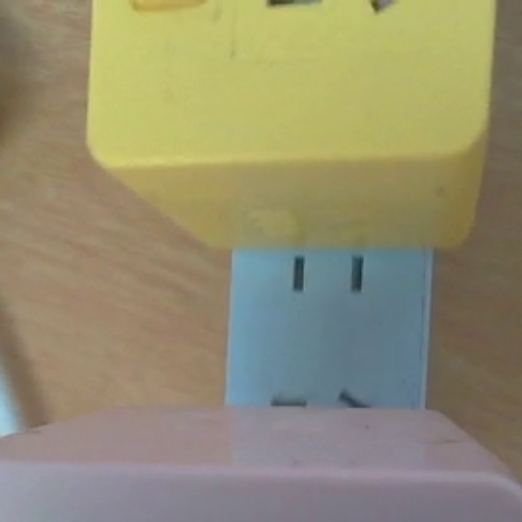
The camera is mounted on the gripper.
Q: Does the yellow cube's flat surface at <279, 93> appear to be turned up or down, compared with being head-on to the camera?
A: Up.
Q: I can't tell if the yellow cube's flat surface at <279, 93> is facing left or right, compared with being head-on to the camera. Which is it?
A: Left.
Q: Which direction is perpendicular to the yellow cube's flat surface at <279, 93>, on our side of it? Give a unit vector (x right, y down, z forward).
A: [-0.20, -0.21, -0.96]
